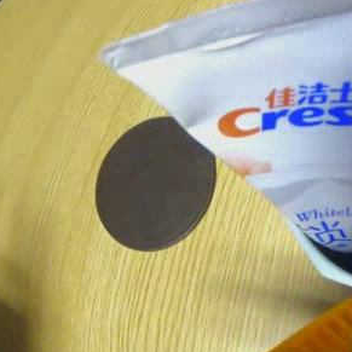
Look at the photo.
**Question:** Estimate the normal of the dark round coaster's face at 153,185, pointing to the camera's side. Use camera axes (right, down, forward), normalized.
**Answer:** x=-0.51, y=-0.30, z=-0.81

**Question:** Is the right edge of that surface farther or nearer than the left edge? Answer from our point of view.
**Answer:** nearer

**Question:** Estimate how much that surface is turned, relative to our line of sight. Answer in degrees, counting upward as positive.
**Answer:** 19

